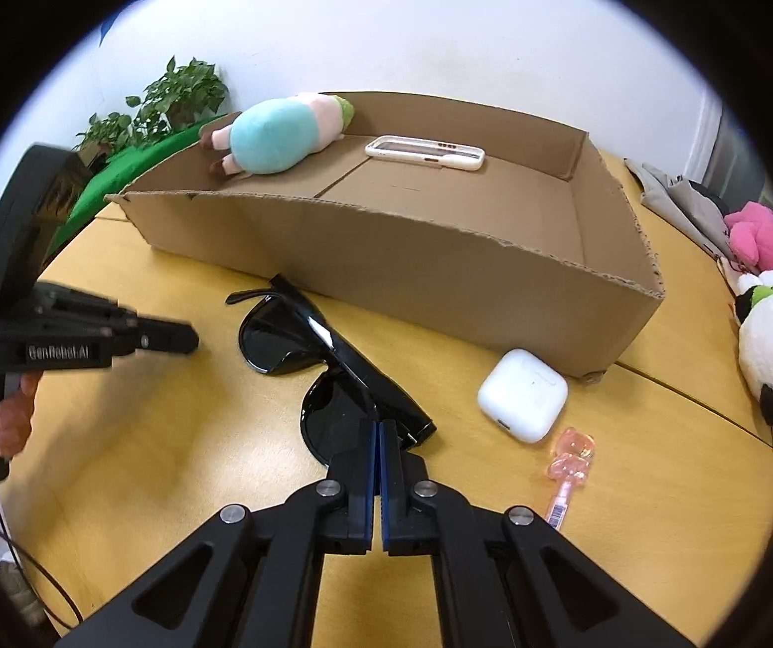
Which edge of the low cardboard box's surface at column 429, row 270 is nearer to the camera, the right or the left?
right

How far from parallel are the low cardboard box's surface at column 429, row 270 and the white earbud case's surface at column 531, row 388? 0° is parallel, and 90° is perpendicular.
88 degrees

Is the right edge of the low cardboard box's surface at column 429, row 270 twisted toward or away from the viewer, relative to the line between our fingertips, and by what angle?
23 degrees toward

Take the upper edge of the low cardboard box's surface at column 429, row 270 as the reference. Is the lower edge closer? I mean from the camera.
no

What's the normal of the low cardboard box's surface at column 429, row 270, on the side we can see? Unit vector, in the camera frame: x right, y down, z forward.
x=-0.38, y=0.78, z=-0.49

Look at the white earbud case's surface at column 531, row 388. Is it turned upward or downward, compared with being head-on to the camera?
up

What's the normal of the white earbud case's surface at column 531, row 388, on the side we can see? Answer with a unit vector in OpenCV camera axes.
x=-0.05, y=-0.58, z=-0.81

